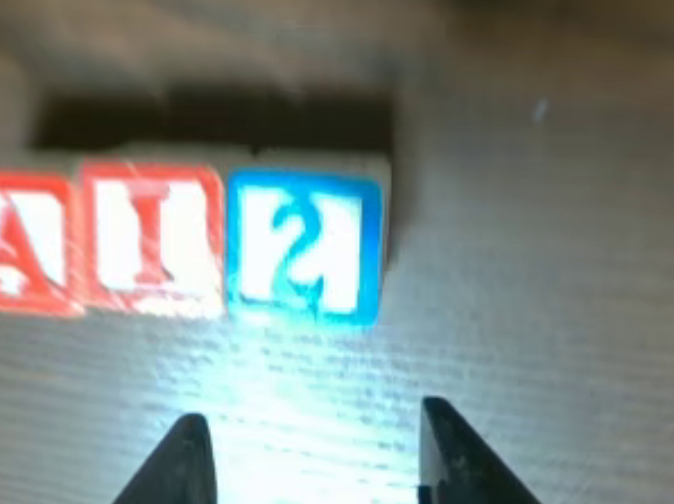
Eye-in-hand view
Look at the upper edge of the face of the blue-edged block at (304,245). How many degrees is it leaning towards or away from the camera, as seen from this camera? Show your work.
Normal (right, down, forward): (-0.14, 0.23, -0.96)
Result: towards the camera by 13°

